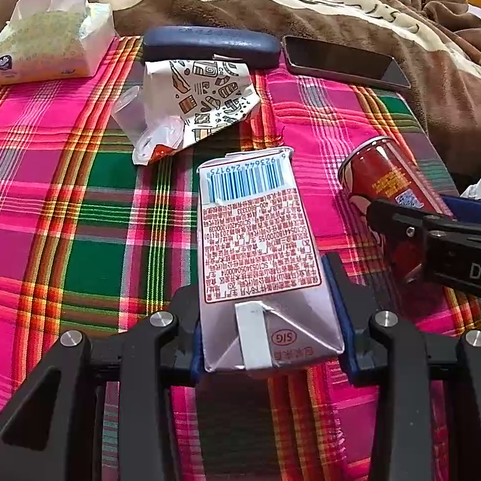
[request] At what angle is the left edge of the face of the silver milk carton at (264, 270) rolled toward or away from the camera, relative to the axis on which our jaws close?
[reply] 5 degrees away from the camera.
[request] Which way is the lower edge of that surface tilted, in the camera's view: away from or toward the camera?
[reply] Toward the camera.
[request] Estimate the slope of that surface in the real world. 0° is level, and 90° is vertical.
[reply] 15 degrees.
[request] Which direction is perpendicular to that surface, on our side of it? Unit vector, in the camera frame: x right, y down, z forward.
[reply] (-0.17, -0.45, -0.88)
